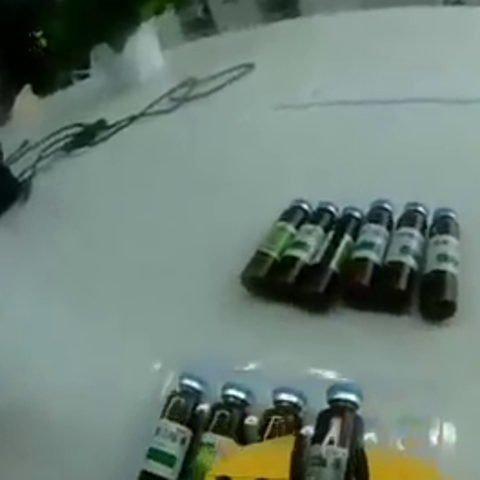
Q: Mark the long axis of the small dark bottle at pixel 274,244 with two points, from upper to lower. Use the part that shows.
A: 304,200 and 245,288
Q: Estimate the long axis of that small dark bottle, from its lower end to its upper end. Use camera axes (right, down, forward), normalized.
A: (0.52, -0.71, 0.48)
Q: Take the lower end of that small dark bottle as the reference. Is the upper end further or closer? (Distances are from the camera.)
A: further
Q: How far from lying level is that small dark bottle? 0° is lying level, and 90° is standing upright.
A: 2°
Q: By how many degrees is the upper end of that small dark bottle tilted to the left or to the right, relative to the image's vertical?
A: right by 33°
